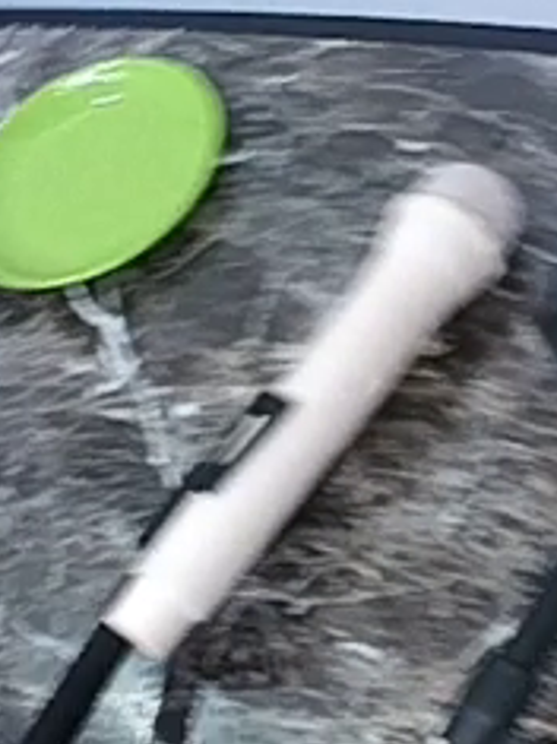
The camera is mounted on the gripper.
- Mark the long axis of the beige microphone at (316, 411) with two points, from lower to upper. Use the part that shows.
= (135, 647) and (492, 171)
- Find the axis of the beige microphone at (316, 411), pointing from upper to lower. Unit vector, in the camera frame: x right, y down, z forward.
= [-0.58, 0.75, -0.30]
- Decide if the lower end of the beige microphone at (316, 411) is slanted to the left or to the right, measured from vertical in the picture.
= left
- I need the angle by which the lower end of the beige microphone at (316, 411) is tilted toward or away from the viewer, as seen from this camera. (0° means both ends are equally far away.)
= toward by 19°
